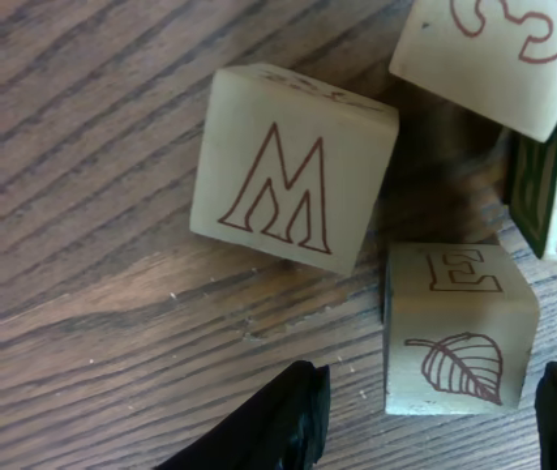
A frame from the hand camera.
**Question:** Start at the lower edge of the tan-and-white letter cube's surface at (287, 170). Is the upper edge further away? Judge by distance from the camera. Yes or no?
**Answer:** no

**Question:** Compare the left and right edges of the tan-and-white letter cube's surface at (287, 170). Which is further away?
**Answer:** the left edge

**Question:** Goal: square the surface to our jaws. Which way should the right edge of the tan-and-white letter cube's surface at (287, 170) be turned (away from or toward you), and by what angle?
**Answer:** turn it toward me by 3 deg

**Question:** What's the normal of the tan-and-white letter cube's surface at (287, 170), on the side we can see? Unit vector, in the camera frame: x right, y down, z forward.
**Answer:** x=-0.25, y=0.38, z=-0.89

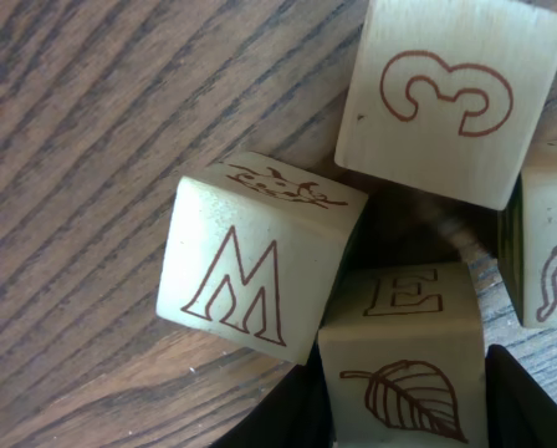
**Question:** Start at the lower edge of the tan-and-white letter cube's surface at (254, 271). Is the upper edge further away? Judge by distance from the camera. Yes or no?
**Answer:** no

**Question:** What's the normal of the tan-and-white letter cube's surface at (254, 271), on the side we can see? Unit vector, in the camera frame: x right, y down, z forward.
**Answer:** x=-0.35, y=0.29, z=-0.89

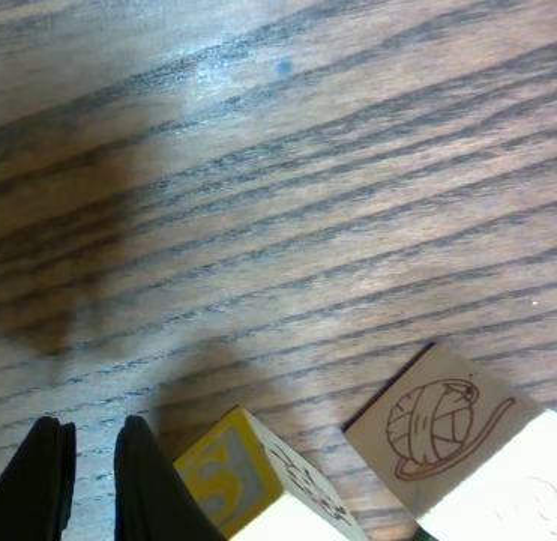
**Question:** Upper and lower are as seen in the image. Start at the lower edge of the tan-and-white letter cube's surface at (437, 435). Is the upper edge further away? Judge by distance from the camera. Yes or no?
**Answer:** yes

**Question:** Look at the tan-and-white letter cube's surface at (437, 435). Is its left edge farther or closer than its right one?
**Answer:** farther

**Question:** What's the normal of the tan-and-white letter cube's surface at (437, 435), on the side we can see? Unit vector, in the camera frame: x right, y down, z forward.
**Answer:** x=-0.69, y=-0.58, z=-0.43

